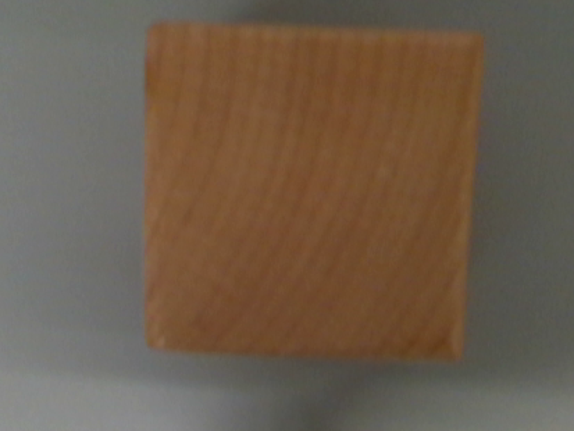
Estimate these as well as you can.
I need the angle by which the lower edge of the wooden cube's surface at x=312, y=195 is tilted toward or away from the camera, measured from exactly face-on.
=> away by 3°
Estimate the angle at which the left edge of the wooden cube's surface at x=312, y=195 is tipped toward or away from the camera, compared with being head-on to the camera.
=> toward by 2°
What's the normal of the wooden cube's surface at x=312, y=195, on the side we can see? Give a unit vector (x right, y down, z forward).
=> x=0.01, y=0.08, z=-1.00
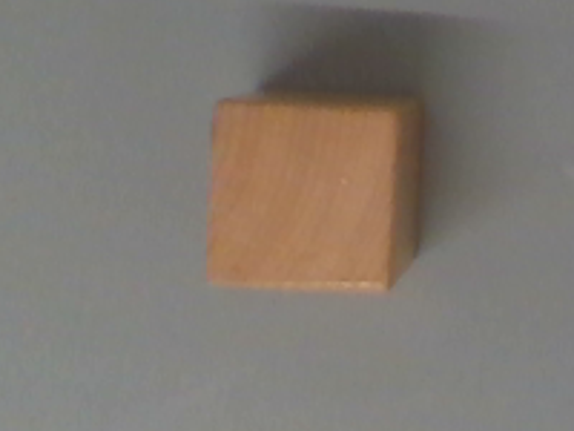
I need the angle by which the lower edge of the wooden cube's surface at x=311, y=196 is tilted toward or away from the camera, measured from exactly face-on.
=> away by 6°
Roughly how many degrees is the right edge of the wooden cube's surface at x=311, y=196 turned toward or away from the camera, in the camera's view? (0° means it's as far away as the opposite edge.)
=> toward by 11°
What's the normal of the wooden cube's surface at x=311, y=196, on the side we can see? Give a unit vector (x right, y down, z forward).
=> x=-0.20, y=0.12, z=-0.97
